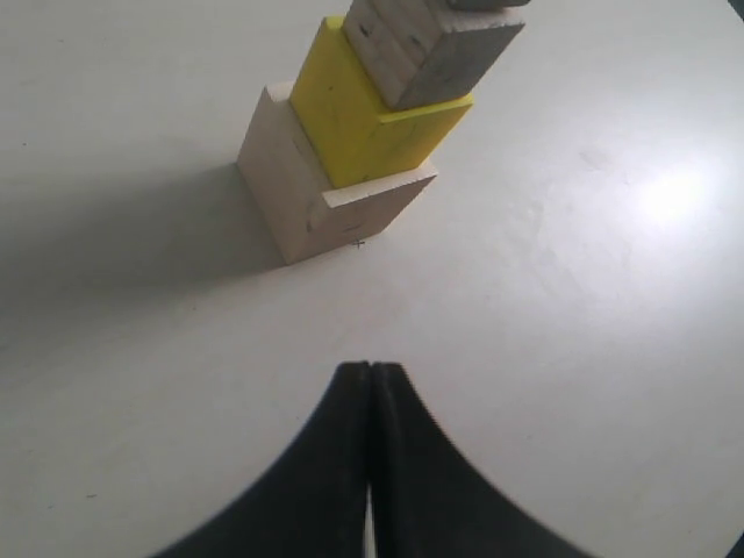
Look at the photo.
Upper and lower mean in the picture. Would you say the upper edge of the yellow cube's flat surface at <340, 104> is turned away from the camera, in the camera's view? no
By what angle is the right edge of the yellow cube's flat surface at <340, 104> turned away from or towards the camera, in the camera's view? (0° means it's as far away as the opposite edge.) 55 degrees towards
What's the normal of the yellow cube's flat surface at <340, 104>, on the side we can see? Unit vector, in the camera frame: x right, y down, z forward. (-0.78, 0.31, -0.54)
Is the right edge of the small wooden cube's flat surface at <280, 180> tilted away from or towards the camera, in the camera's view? towards
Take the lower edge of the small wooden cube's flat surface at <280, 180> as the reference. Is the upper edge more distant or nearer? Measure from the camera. nearer
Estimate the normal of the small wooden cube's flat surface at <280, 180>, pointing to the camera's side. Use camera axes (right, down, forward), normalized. (-0.79, 0.32, -0.53)
